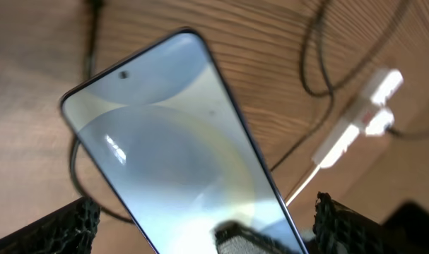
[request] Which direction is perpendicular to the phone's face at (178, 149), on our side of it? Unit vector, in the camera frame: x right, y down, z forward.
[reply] (-0.05, 0.31, -0.95)
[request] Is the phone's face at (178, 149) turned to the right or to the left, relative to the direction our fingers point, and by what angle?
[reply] 4° left.
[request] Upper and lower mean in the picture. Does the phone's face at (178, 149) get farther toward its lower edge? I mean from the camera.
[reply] Yes.
